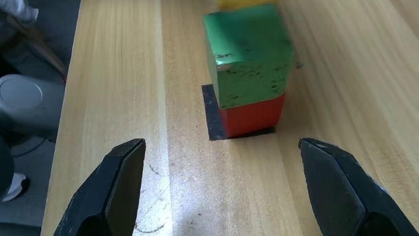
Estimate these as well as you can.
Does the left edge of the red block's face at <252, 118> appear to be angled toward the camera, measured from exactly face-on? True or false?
true
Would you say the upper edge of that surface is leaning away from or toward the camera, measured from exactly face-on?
toward
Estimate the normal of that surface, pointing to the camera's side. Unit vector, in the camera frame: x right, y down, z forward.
x=0.25, y=0.79, z=-0.56
